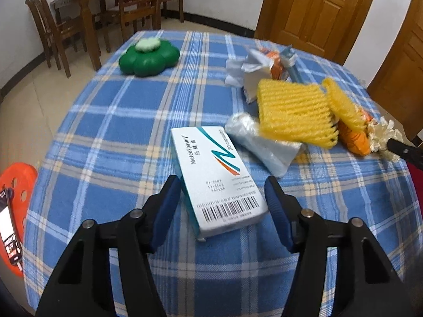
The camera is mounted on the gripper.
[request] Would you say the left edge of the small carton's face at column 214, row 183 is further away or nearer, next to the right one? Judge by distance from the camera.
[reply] nearer
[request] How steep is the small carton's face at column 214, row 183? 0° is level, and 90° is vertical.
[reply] 9°
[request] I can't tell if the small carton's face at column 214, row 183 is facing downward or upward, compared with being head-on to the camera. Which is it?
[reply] up
